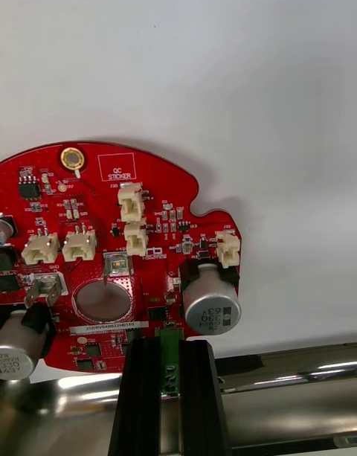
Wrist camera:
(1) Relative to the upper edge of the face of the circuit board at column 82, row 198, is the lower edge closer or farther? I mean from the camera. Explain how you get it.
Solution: Normal (right, down, forward): (0.15, 0.46, -0.87)
Result: farther
